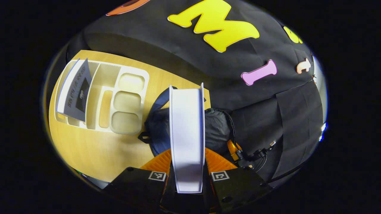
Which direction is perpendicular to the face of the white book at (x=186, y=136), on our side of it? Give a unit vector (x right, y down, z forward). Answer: (-0.05, -0.10, -0.99)
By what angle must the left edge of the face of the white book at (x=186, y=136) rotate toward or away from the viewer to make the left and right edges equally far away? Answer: Turn it toward the viewer by 5 deg
